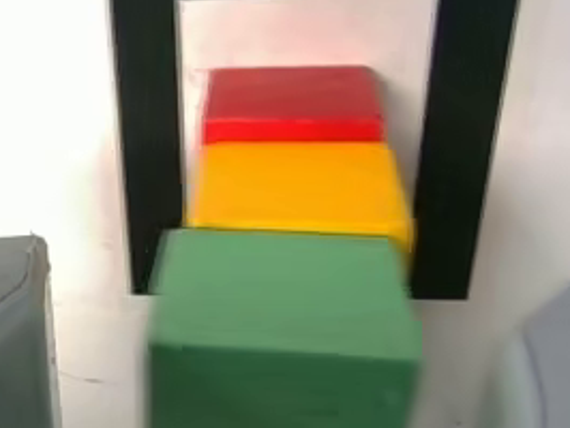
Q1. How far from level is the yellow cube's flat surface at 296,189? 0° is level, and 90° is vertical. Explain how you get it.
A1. Normal (right, down, forward): (0.06, -0.90, -0.44)
Up: (0.01, 0.44, -0.90)
Result: 90°

